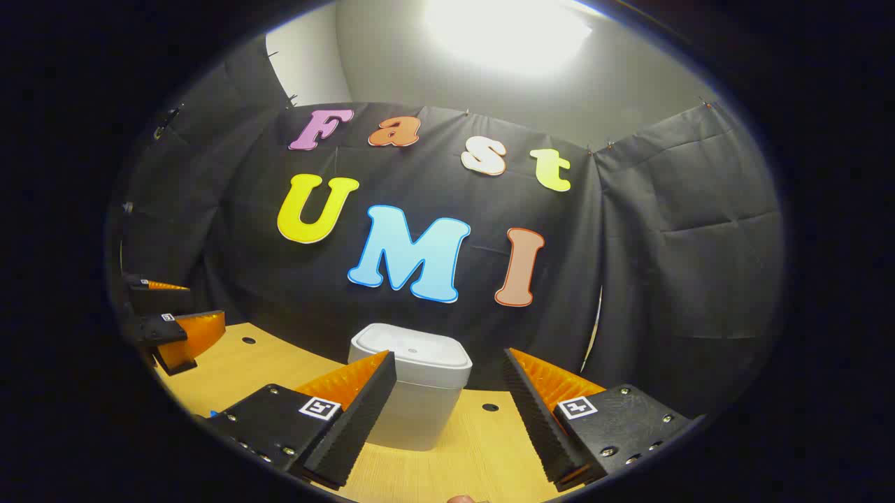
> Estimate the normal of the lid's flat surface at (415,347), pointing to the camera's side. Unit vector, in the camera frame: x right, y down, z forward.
x=0.24, y=-0.96, z=0.15
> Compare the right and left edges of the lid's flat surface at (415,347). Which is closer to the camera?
the left edge
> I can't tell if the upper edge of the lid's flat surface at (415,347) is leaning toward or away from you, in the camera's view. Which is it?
away from me
